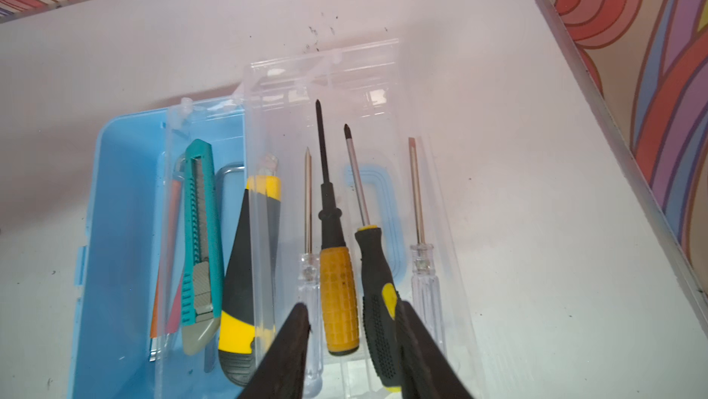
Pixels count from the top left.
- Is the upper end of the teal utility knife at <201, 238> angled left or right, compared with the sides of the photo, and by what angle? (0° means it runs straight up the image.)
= 2° left
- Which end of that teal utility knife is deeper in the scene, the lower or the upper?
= upper
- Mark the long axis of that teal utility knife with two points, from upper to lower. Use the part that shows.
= <197, 139> and <205, 350>
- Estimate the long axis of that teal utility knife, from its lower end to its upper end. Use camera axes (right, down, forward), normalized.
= x=-0.23, y=-0.95, z=0.22
